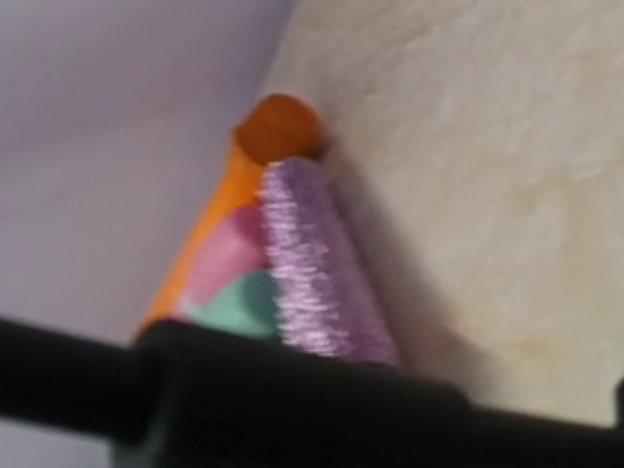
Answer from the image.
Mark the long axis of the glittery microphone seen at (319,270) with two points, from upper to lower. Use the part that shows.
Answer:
(279,162) and (359,380)
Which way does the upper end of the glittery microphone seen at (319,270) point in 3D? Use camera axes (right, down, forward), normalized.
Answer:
[-0.18, -0.48, 0.86]
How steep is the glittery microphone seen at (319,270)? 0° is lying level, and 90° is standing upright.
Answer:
1°
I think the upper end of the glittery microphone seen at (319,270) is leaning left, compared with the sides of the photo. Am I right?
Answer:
Yes
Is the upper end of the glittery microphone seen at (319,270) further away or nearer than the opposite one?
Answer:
Further away
